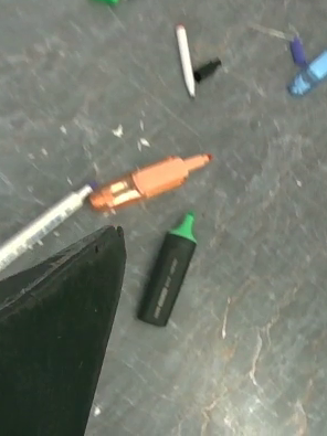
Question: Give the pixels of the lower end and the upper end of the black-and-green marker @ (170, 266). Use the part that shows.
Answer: (150, 323) and (190, 211)

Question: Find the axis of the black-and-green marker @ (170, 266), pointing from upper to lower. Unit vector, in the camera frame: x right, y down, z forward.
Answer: (-0.33, 0.89, -0.31)

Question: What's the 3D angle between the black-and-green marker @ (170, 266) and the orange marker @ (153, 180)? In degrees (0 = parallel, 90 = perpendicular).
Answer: 42°

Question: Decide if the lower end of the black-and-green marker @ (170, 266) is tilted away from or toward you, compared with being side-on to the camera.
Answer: Toward me

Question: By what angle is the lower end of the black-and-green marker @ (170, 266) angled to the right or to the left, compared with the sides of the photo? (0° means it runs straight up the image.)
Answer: 20° to the left

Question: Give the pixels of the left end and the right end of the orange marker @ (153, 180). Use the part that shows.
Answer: (91, 206) and (211, 156)

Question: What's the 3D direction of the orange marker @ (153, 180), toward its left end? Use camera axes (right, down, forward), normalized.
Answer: (-0.86, 0.40, -0.32)

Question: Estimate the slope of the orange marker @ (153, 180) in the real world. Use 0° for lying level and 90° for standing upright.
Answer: 0°

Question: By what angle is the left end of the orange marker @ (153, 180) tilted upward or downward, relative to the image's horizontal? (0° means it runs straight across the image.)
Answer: 22° downward

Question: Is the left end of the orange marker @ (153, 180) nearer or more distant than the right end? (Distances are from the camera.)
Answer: Nearer

